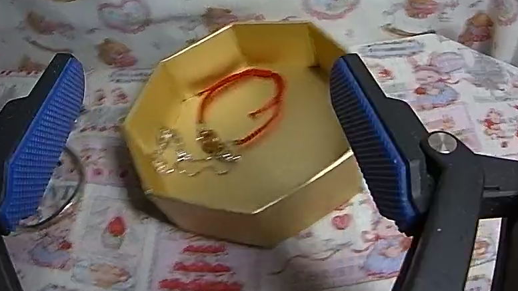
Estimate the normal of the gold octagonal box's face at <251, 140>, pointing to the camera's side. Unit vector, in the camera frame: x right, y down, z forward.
[-0.19, -0.51, -0.84]
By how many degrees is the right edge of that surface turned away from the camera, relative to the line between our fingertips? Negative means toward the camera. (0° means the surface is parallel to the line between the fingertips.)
-16
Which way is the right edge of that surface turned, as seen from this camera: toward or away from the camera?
Toward
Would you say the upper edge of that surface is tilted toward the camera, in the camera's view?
No
